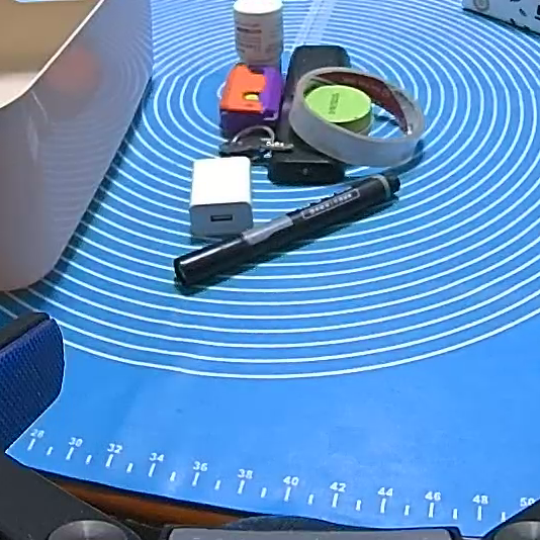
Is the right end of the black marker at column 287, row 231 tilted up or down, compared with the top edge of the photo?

Up.

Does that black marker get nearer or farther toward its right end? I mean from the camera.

Farther.

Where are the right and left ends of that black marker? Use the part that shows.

column 399, row 182 and column 175, row 279

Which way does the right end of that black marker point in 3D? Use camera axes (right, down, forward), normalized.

(0.86, -0.39, 0.34)

